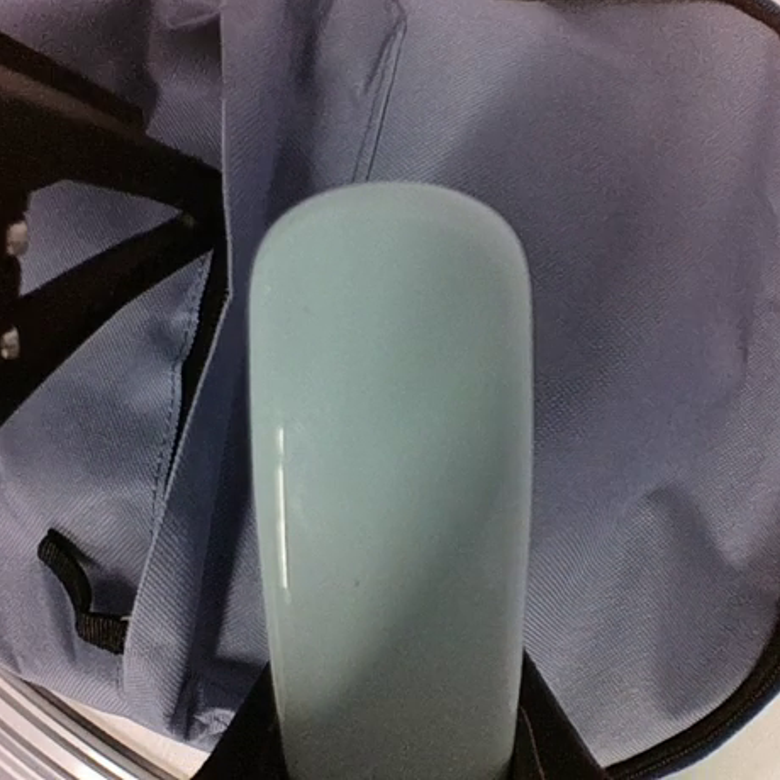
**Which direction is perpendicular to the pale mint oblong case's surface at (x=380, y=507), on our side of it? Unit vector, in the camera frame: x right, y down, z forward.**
[0.00, 0.04, -1.00]

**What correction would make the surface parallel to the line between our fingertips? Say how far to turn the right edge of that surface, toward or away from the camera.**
turn it toward the camera by 2°

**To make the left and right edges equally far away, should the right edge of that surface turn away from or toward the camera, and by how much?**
turn it away from the camera by 1°

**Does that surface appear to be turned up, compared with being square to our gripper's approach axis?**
yes

